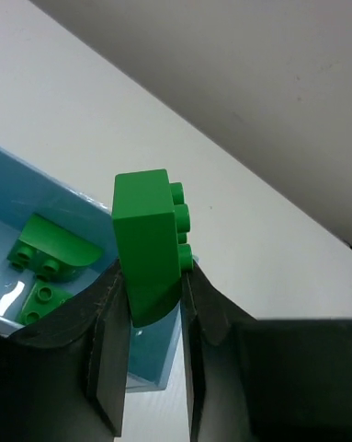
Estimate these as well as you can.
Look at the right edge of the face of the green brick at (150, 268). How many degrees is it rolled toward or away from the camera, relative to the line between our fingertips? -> 4 degrees away
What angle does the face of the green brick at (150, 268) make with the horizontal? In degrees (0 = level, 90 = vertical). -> 66 degrees
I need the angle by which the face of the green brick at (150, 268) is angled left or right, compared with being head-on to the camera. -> 2 degrees right
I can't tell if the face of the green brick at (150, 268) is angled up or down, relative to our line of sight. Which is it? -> down
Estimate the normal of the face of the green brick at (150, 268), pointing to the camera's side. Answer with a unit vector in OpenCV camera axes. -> x=0.08, y=0.57, z=-0.82
